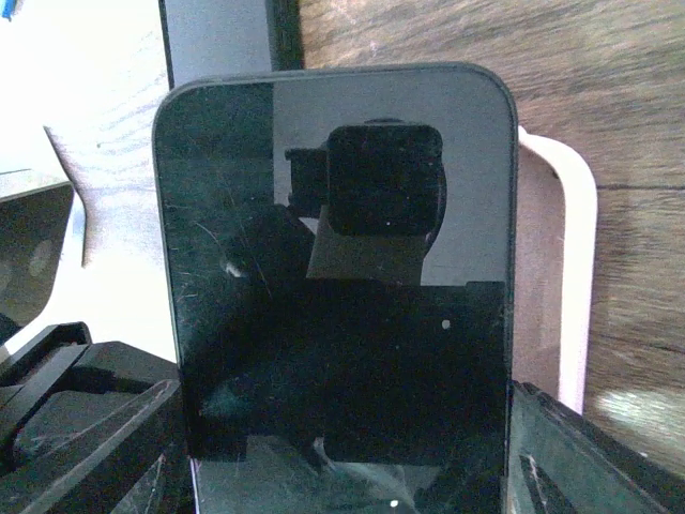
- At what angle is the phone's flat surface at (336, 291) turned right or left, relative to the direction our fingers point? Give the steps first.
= Normal (right, down, forward): x=-0.07, y=0.15, z=-0.99
Fingers: x=0.01, y=-0.42, z=0.91
Result: 4 degrees left
